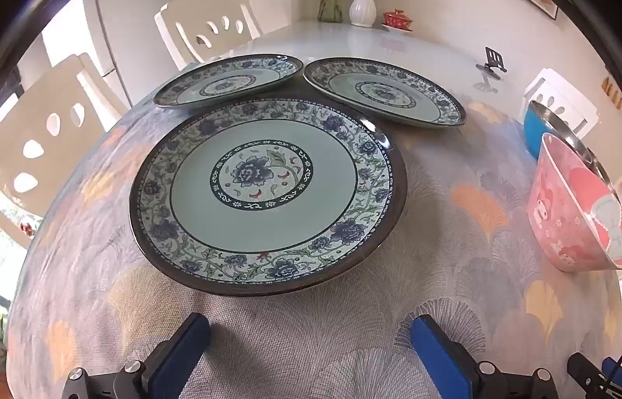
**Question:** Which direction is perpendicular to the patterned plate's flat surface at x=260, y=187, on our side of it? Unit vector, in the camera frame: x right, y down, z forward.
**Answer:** x=0.02, y=-0.63, z=-0.78

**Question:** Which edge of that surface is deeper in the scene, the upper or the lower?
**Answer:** Upper

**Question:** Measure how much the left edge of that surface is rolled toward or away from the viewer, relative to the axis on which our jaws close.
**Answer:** 0°

